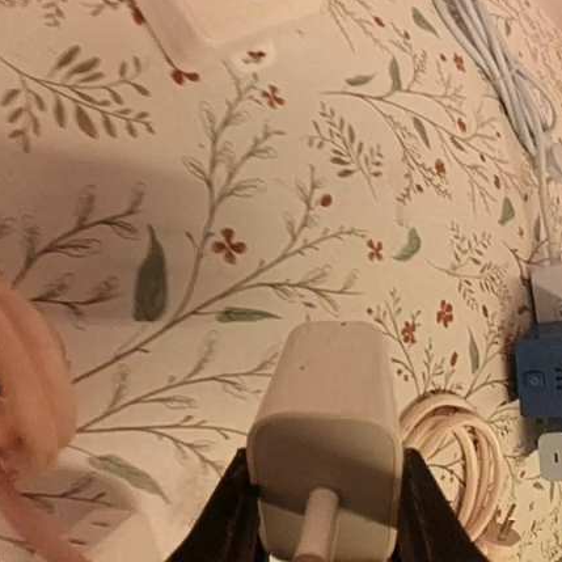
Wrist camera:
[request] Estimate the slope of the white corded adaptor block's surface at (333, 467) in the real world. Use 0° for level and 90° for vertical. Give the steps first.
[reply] Normal (right, down, forward): (-0.21, 0.27, -0.94)
Up: (0.55, -0.08, -0.83)
Result: 50°
